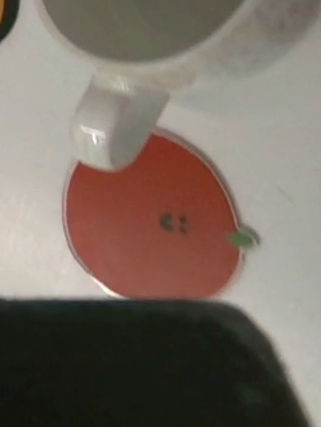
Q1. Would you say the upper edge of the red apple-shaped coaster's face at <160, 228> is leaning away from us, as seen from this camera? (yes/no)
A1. no

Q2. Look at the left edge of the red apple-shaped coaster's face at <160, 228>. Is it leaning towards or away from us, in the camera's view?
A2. away

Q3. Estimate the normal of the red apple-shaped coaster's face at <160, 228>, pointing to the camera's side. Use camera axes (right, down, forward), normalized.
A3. x=-0.30, y=0.20, z=-0.93

